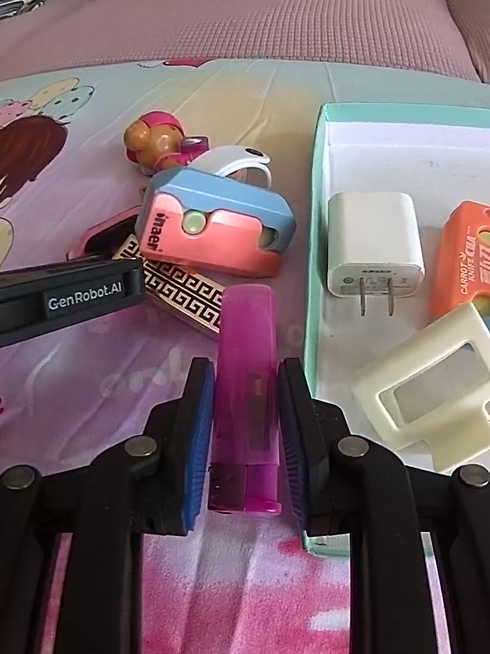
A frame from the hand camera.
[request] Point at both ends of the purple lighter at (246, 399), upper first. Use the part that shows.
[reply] (249, 284) and (242, 513)
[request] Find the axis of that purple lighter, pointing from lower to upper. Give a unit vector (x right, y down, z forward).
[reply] (0.03, -0.89, 0.45)
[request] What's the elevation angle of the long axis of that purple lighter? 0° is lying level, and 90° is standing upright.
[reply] 0 deg
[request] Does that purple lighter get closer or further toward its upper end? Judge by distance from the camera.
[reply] further
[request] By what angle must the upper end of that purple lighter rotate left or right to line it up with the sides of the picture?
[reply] turn it 2 deg left
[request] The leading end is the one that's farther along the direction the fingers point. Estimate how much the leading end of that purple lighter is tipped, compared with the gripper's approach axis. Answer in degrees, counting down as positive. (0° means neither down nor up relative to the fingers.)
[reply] -39
